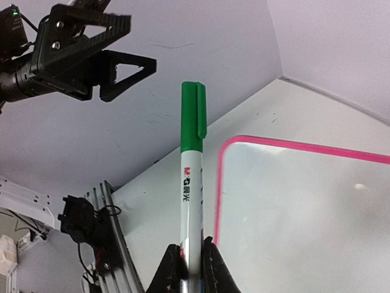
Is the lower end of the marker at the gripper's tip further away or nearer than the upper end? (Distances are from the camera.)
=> nearer
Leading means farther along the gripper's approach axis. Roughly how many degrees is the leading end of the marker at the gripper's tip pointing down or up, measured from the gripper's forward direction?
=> up by 42°
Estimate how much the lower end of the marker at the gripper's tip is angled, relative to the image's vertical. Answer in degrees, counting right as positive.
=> -1
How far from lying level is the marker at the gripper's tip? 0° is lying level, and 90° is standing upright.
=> 24°
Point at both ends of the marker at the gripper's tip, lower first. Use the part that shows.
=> column 191, row 292 and column 193, row 82
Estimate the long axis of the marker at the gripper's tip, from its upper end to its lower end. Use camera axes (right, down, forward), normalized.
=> (-0.01, 0.93, -0.36)
